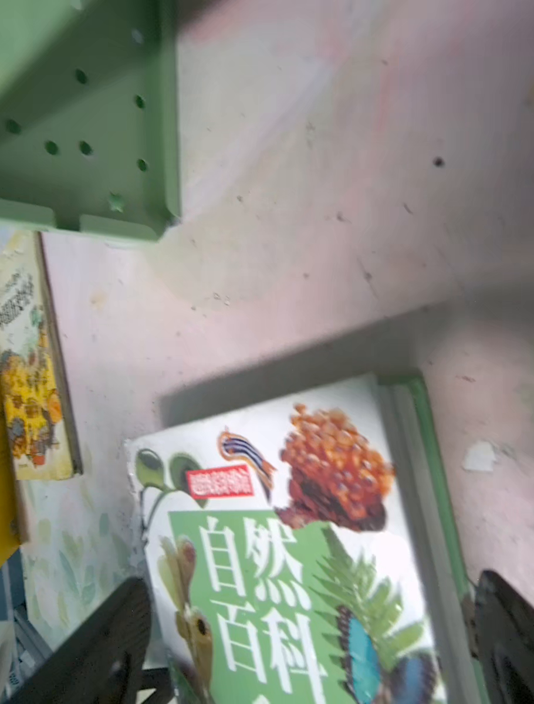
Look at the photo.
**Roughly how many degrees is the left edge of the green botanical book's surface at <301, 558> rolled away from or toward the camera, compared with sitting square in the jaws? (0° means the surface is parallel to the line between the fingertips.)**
away by 39°

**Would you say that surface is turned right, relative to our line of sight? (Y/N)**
N

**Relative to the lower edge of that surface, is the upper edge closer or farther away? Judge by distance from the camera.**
closer

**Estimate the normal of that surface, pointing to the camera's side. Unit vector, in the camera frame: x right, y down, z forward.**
x=-0.69, y=0.09, z=-0.72

